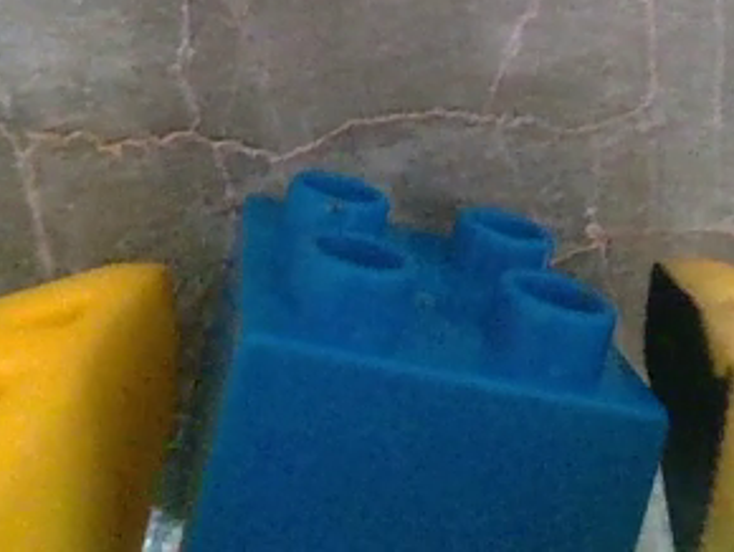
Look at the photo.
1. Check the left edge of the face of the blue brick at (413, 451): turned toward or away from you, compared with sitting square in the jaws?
Toward me
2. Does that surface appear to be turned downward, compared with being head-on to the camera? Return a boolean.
True
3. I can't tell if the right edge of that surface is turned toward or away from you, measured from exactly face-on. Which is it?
Away from me
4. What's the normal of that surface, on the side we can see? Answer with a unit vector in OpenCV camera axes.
x=0.11, y=0.37, z=-0.92
